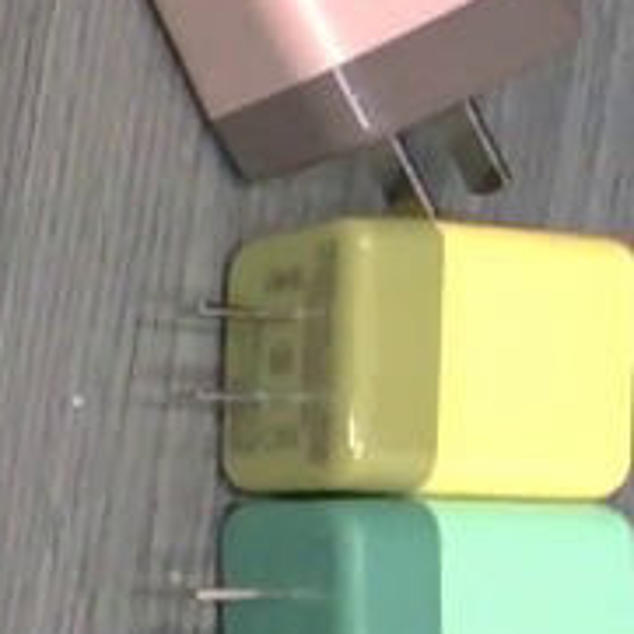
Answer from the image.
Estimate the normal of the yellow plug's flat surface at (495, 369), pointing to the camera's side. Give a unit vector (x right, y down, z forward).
[0.65, -0.12, -0.75]

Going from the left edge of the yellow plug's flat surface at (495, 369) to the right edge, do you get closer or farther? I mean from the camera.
farther

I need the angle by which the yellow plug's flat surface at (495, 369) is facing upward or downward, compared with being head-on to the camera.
up by 7°

